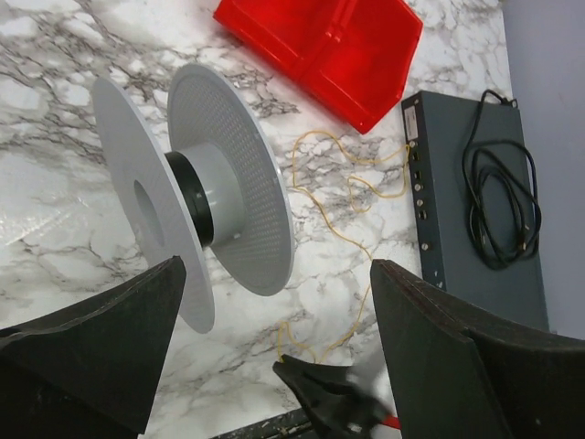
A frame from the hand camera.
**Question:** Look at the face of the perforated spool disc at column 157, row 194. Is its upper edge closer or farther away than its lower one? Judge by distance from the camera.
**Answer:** Closer.

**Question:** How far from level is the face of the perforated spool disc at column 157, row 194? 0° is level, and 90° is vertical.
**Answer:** 89 degrees.

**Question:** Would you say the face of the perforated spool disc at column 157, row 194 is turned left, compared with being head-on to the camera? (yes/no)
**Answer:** Yes.

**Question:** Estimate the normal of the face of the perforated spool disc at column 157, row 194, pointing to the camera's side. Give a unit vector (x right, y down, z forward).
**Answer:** x=-0.79, y=0.36, z=-0.50

